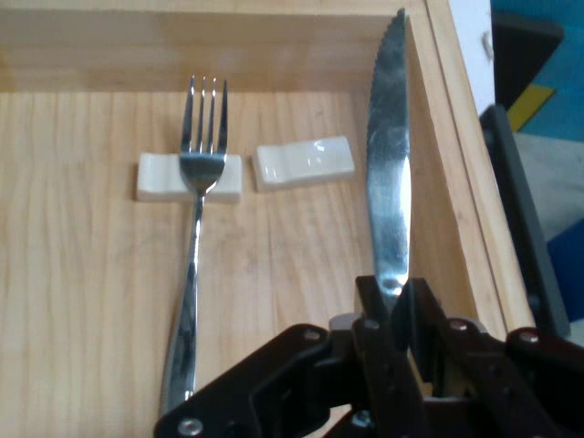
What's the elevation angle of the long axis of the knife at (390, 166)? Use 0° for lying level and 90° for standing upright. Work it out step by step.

Ends: upper (390, 10); lower (391, 314)
Axis, lower to upper (right, down, forward): [0.01, -1.00, 0.08]
Up: [0.15, -0.39, -0.91]
Result: 18 degrees

